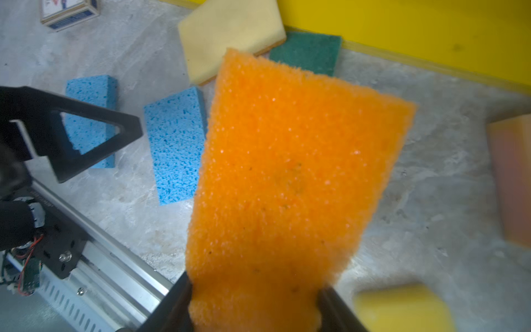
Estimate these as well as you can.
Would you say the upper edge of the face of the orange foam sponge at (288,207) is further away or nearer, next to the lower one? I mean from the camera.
nearer
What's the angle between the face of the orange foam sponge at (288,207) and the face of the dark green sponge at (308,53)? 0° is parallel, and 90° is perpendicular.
15°
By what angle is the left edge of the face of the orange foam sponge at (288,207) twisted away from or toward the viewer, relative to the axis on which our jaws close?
away by 5°
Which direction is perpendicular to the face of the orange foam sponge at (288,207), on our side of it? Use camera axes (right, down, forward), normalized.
(0.00, 0.13, -0.99)
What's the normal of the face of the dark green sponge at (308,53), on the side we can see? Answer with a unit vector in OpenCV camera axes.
(-0.20, -0.04, -0.98)
